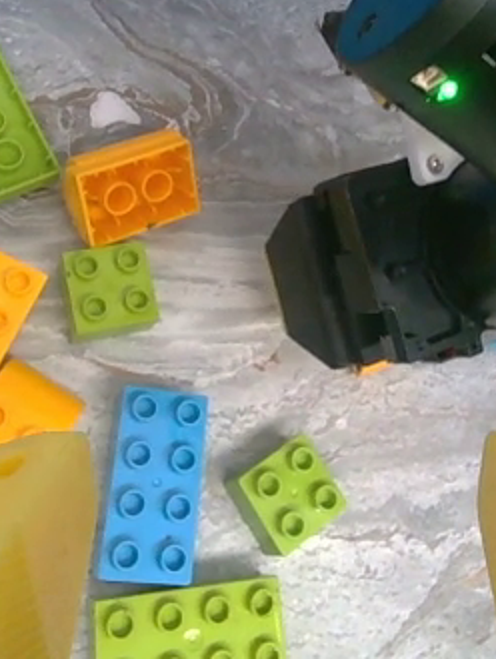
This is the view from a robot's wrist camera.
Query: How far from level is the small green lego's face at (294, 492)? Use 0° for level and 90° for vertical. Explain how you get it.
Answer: Normal (right, down, forward): [0.28, -0.25, -0.93]
Up: [0.31, -0.22, -0.93]
Result: 2 degrees.
